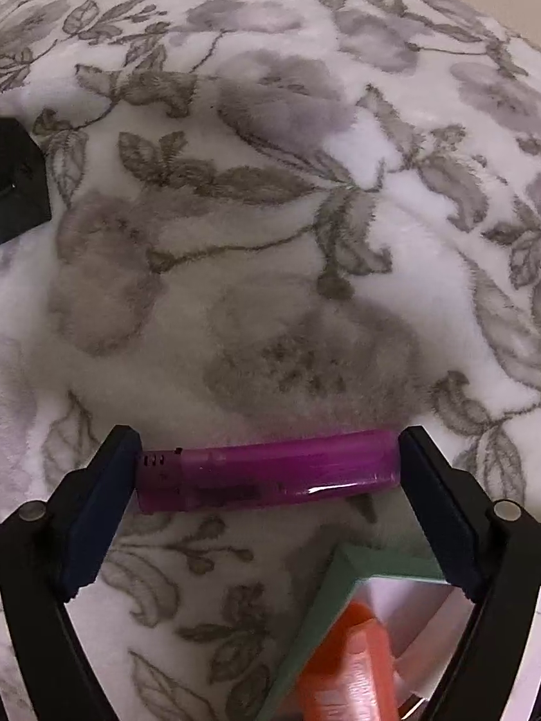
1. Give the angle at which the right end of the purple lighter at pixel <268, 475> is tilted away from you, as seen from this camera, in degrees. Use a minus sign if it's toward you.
0
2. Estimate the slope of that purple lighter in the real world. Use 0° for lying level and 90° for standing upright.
0 degrees.
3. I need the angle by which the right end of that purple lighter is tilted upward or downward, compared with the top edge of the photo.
Upward by 6 degrees.
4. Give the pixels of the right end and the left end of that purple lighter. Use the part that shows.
<400, 455> and <135, 483>
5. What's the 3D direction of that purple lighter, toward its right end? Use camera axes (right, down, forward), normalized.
(0.99, -0.11, 0.04)
